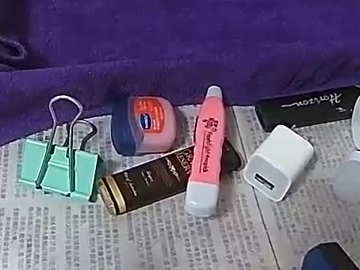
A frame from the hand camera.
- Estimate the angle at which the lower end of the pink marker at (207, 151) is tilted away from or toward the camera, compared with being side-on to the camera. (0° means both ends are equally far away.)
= 41 deg toward.
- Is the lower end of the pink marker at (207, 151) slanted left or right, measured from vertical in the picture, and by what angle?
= 6 deg left.
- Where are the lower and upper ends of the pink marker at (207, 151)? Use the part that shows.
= (200, 217) and (214, 85)
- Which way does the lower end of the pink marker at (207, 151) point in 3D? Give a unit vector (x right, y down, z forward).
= x=-0.12, y=0.74, z=-0.66
